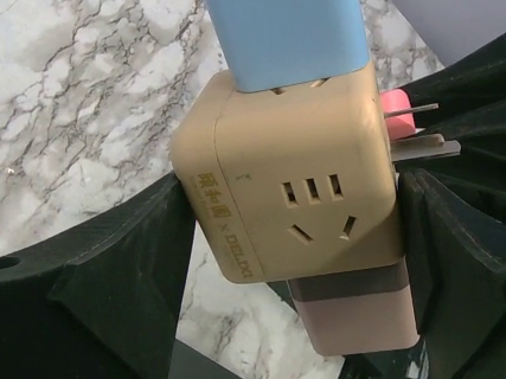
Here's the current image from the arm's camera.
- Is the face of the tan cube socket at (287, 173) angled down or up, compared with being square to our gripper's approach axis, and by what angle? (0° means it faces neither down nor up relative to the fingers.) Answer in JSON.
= {"direction": "up", "degrees": 26}
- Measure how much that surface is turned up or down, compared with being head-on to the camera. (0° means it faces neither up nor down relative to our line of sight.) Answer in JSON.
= {"direction": "down", "degrees": 31}
